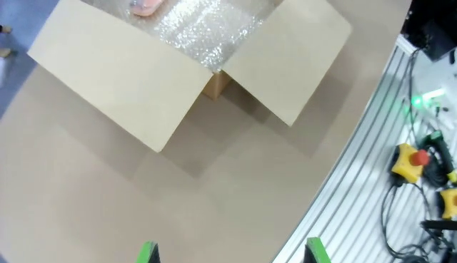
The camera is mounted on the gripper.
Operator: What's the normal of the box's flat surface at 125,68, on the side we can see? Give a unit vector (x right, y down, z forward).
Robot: [-0.05, -0.07, -1.00]
